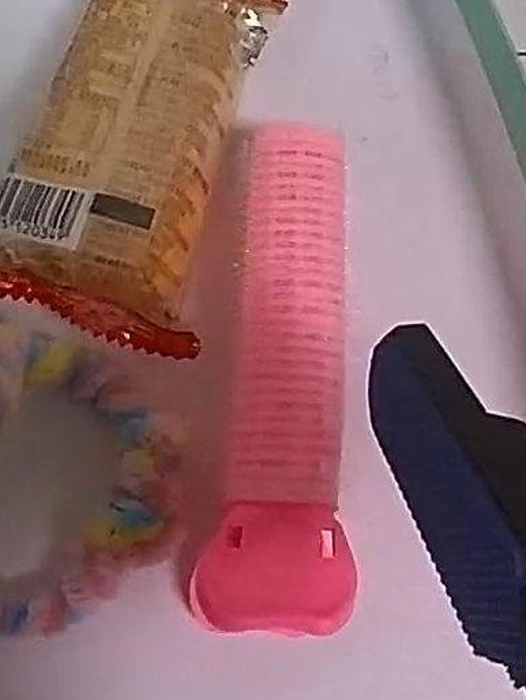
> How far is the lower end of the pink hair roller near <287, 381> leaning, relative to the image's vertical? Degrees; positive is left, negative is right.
3
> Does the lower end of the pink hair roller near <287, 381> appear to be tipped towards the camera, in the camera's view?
yes
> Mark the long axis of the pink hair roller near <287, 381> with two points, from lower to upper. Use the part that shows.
<266, 635> and <296, 124>
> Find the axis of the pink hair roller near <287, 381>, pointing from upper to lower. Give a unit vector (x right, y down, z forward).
x=-0.05, y=0.94, z=-0.34
